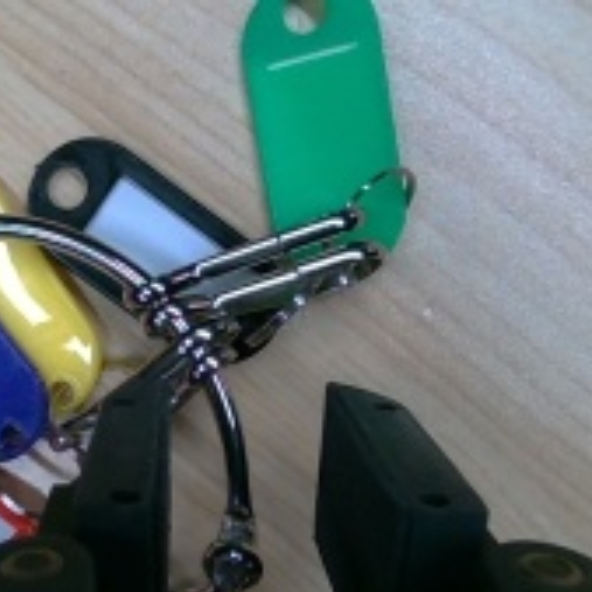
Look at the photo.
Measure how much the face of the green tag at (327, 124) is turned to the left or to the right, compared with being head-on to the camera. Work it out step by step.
Normal (right, down, forward): [-0.04, -0.04, -1.00]
Result: 0°
